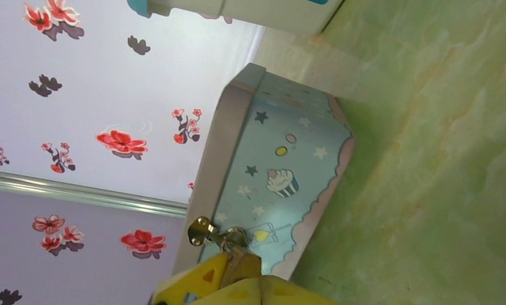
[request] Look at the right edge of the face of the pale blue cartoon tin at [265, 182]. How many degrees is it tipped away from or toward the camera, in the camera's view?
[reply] 4 deg away from the camera.
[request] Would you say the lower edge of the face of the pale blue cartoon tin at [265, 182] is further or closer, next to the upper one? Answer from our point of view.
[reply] Further.
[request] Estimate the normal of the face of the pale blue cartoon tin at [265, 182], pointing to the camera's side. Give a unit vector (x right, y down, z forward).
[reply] [0.03, 0.42, -0.90]
